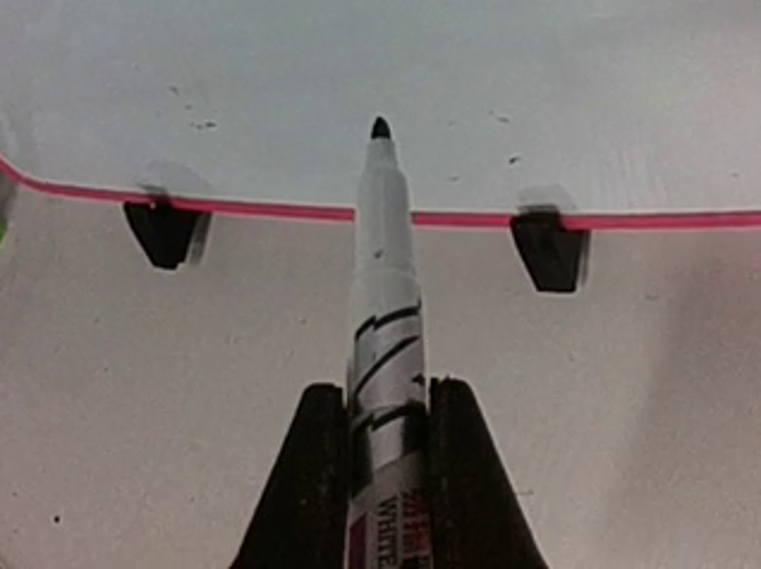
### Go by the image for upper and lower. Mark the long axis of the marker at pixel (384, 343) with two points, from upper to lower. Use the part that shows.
(384, 118) and (385, 568)

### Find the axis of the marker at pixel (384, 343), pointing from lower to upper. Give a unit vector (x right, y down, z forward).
[0.00, -0.72, 0.70]

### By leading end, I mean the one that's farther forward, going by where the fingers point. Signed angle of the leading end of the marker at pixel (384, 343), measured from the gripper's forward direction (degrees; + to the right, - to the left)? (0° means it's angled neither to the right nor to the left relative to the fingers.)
0

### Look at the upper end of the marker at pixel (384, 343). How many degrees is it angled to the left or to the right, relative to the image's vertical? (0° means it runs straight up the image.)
0 deg.

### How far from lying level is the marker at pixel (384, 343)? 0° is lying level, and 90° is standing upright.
29 deg.

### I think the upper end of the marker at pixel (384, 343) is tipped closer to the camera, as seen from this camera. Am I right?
No.

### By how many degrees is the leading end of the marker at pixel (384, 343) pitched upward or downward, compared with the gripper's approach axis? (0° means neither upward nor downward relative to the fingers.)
Down by 1 deg.

